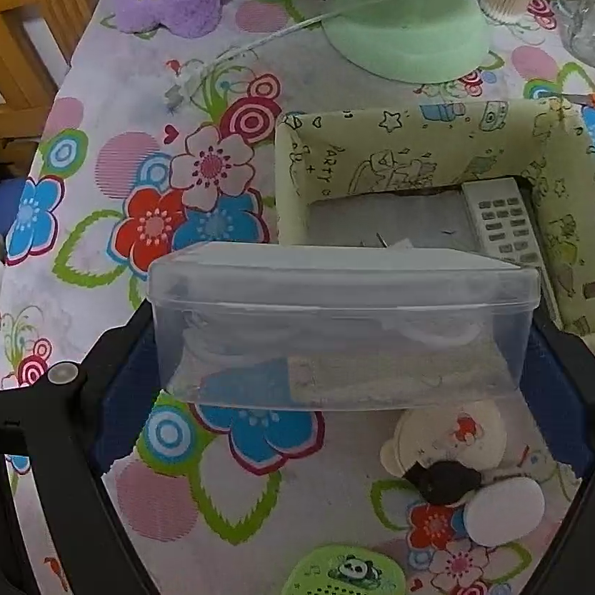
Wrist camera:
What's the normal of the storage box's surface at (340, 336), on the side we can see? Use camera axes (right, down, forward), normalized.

[-0.05, 0.32, -0.95]

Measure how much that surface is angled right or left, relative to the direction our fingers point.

right by 1 degree

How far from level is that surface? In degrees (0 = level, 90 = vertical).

33 degrees

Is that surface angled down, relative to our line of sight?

yep

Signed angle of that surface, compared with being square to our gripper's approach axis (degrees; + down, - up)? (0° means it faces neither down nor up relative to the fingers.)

-14

